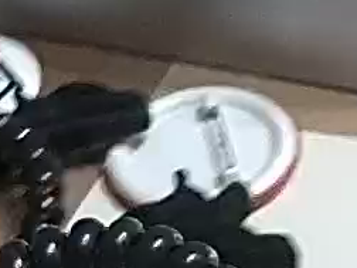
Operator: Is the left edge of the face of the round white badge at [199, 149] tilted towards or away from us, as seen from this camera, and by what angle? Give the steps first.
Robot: Normal (right, down, forward): x=-0.10, y=-0.76, z=-0.64
Result: 8° away from us.
